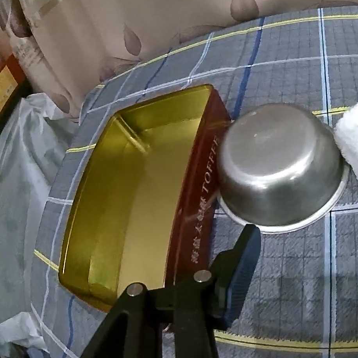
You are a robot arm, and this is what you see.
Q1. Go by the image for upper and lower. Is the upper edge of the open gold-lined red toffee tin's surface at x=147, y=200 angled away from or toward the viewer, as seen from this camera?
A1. Away

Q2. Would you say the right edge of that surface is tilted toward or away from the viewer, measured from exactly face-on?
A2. Toward

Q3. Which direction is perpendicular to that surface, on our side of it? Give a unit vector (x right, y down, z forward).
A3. x=-0.53, y=-0.47, z=-0.70

